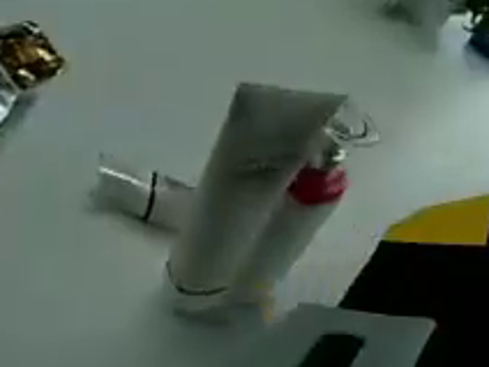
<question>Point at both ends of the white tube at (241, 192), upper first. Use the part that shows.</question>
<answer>(305, 72) and (187, 314)</answer>
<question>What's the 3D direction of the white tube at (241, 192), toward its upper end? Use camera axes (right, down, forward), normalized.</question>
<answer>[0.37, -0.66, -0.65]</answer>
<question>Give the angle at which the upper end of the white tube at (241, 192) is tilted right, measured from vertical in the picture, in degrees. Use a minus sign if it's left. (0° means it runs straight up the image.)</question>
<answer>26</answer>
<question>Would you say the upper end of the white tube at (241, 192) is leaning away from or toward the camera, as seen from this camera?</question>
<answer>Toward</answer>
